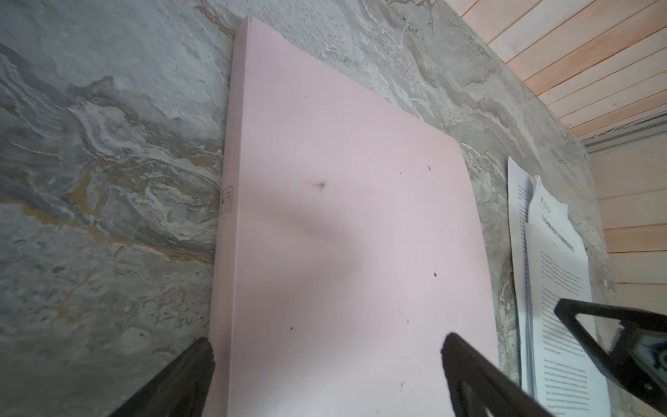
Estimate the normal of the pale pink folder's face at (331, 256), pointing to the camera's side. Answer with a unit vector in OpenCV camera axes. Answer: (0.56, -0.23, -0.80)
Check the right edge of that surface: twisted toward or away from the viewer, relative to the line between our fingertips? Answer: Away
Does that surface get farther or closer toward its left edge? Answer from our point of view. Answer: Closer
